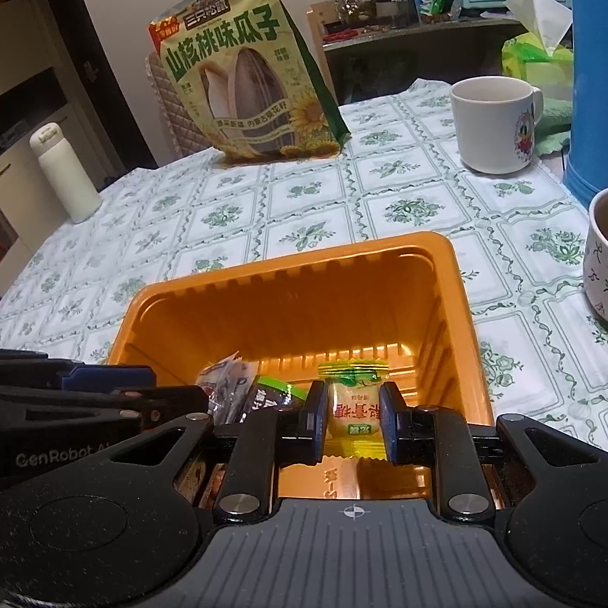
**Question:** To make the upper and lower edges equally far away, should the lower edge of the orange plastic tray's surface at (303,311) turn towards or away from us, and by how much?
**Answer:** Turn it 34 deg towards us

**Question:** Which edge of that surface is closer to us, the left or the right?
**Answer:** Right

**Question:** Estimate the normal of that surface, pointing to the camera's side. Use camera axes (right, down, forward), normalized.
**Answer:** (-0.15, 0.54, -0.83)

